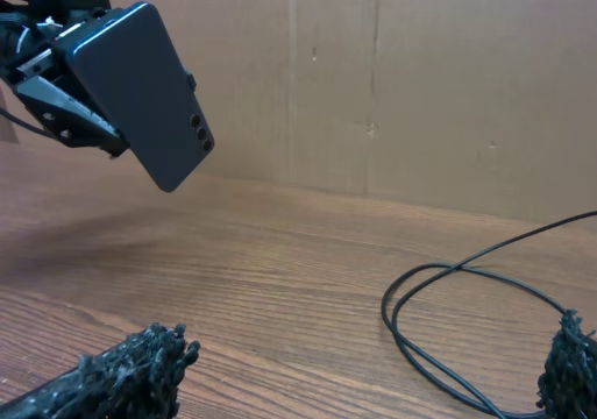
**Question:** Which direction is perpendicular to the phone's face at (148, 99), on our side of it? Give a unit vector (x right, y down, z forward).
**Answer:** (0.82, 0.41, -0.40)

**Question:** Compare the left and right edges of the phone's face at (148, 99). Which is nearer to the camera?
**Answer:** left

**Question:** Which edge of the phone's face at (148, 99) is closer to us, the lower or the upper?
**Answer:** upper

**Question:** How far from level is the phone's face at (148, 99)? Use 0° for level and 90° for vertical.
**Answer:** 77 degrees

